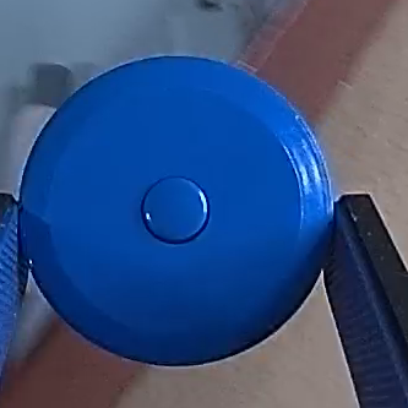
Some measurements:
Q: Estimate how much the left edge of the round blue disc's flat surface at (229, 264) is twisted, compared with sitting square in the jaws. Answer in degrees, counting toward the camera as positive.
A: -4
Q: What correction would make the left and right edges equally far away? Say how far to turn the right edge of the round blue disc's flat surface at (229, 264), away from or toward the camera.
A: 0°.
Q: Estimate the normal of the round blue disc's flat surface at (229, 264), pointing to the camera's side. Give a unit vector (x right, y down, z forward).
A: [-0.03, 0.03, -1.00]
